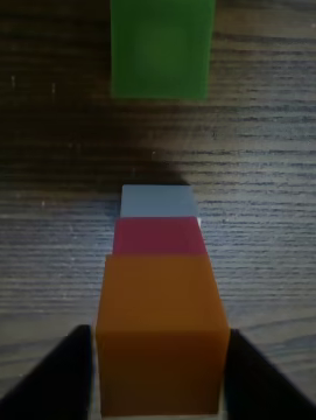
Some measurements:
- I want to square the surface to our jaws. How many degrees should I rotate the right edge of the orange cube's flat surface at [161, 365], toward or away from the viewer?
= Turn it 5° toward the viewer
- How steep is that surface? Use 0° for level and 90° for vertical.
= 8°
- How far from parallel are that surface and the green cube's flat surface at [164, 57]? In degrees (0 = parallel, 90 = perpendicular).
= 7°
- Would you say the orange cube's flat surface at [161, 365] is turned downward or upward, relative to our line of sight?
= Down
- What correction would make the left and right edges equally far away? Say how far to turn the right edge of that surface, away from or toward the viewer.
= Turn it 3° toward the viewer
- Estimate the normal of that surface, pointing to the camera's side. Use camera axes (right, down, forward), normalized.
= [0.04, 0.31, -0.95]
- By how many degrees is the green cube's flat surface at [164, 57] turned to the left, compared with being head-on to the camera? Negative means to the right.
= -5
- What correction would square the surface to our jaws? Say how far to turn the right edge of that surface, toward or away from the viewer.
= Turn it 7° toward the viewer
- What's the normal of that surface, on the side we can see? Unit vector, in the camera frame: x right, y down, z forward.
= [0.07, 0.43, -0.90]
